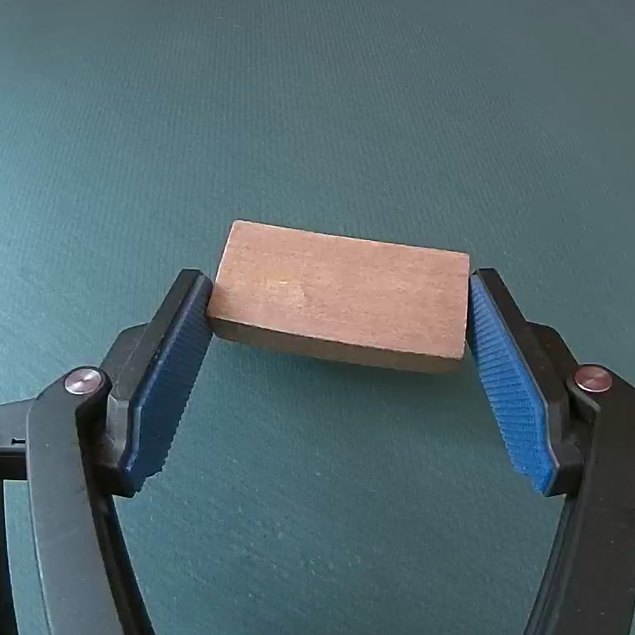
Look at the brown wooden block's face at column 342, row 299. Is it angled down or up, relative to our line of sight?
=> up
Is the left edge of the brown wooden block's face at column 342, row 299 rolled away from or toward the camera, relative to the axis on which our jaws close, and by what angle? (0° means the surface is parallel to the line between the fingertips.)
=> 4° away
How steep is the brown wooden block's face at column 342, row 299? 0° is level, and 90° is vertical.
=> 9°
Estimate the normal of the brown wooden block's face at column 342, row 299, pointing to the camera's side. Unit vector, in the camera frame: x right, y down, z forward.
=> [-0.09, -0.35, -0.93]
